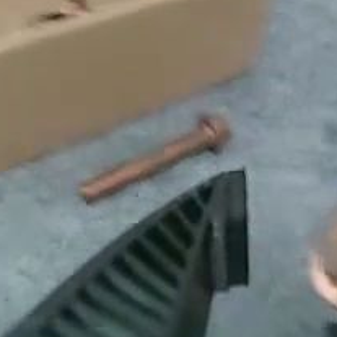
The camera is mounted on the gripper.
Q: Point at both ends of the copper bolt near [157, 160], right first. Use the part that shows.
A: [228, 126] and [81, 196]
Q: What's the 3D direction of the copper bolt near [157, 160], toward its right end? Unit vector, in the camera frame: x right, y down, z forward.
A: x=0.85, y=-0.41, z=0.33
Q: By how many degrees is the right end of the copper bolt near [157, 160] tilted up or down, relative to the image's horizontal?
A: 26° up
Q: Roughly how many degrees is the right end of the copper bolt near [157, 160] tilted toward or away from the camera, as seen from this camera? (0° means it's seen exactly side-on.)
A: 19° away
